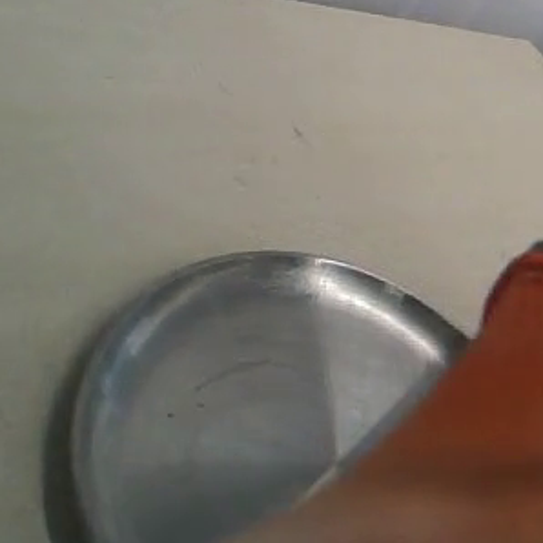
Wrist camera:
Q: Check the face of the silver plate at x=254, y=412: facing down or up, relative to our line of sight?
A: up
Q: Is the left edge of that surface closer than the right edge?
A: yes
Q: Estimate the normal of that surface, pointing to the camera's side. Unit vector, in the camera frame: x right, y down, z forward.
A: [0.44, -0.60, -0.67]
